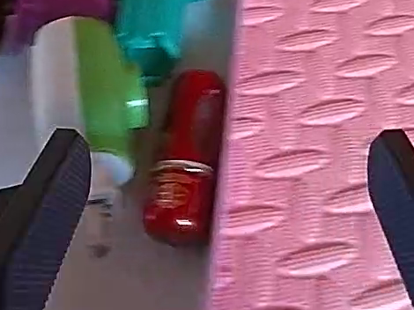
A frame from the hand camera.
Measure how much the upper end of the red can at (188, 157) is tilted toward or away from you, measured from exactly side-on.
26 deg away from me.
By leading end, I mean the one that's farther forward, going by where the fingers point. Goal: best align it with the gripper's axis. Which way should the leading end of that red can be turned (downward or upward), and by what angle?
Turn it 31 deg downward.
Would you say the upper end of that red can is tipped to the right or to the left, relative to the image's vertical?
To the right.
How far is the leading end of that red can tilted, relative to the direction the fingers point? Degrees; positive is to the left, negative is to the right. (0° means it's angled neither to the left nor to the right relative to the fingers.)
-8
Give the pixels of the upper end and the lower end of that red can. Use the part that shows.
(204, 70) and (173, 243)
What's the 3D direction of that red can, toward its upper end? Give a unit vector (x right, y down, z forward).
[0.14, -0.89, 0.44]
